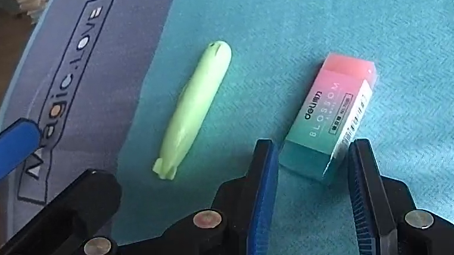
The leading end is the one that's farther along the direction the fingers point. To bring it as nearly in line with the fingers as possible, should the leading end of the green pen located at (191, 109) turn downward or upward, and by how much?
turn it downward by 48 deg
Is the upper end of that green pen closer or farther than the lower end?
farther
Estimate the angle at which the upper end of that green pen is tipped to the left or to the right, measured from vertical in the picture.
to the right by 25 deg
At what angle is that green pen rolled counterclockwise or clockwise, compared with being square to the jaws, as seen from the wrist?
clockwise by 25 deg
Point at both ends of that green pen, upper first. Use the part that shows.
(224, 42) and (160, 178)
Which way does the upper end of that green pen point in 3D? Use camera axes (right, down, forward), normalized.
x=0.40, y=-0.90, z=0.17
